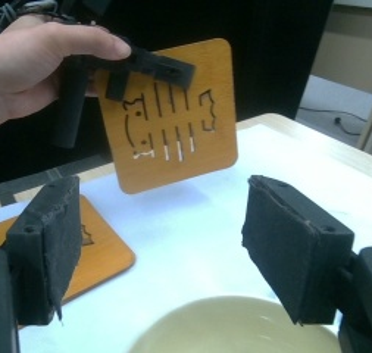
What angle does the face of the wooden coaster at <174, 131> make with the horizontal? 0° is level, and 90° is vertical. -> 79°
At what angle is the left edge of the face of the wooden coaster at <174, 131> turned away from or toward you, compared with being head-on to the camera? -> toward by 17°
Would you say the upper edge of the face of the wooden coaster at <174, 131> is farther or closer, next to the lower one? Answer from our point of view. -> closer
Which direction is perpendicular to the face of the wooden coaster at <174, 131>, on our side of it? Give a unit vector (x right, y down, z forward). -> x=0.32, y=0.40, z=-0.86
